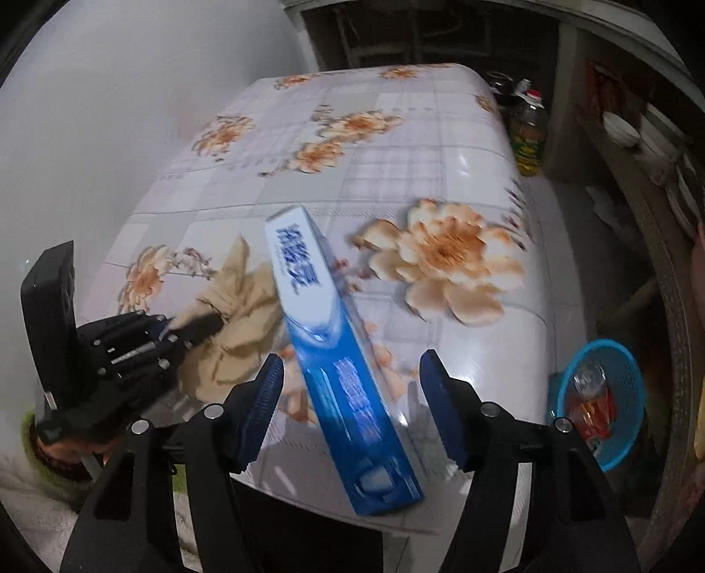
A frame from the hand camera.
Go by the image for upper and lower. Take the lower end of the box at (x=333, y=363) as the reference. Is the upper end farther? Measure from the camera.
Yes.
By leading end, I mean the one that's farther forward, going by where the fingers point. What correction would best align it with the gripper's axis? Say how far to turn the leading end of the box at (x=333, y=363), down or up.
Turn it down by 45°.
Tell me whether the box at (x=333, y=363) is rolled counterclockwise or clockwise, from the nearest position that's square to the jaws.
Counterclockwise.
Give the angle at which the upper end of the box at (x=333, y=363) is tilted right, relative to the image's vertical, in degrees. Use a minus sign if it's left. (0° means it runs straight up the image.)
-19
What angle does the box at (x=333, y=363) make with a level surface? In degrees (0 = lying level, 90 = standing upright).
2°.
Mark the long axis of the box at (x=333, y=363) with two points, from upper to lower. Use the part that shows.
(x=285, y=210) and (x=390, y=511)
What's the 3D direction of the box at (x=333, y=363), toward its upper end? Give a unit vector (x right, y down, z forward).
[-0.34, -0.80, 0.49]
